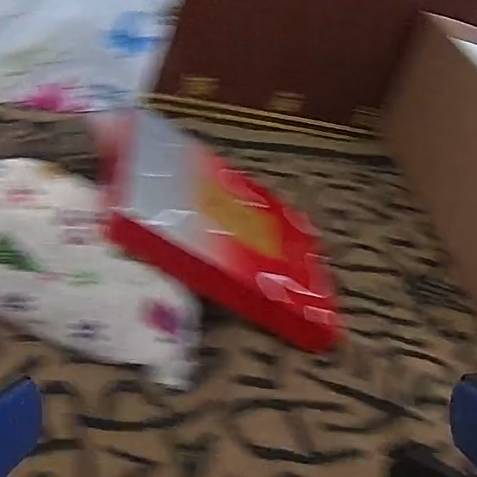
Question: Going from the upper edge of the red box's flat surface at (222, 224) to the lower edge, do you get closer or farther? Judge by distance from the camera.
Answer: closer

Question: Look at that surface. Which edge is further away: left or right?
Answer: right

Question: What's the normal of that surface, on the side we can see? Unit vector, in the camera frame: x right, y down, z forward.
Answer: x=0.64, y=-0.62, z=-0.45

